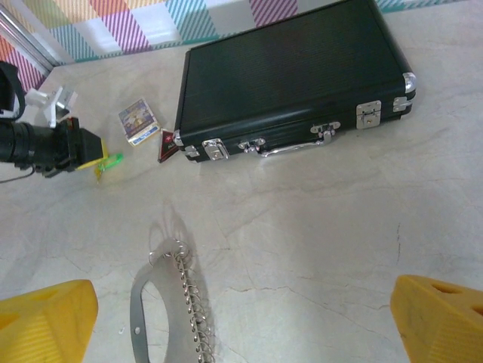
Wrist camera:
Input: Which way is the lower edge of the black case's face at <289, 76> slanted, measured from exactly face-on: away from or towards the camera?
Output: towards
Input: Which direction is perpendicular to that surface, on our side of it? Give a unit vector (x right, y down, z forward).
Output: [-0.31, -0.50, -0.81]
